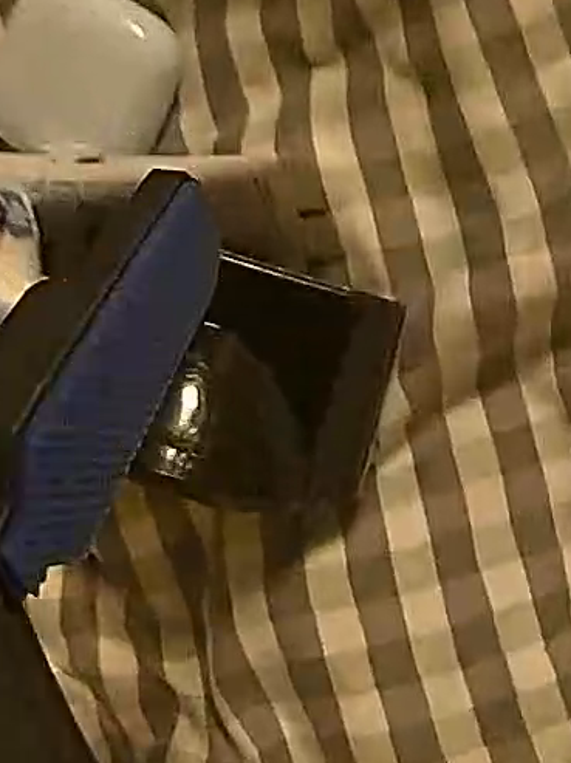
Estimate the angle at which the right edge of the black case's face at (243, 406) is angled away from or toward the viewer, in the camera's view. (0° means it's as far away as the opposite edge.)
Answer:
4° toward the viewer
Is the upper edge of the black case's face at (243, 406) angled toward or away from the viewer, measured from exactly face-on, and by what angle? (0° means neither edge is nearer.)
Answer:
4° away from the viewer
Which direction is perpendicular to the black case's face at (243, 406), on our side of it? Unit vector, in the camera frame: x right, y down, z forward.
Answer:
[-0.02, -0.10, -0.99]
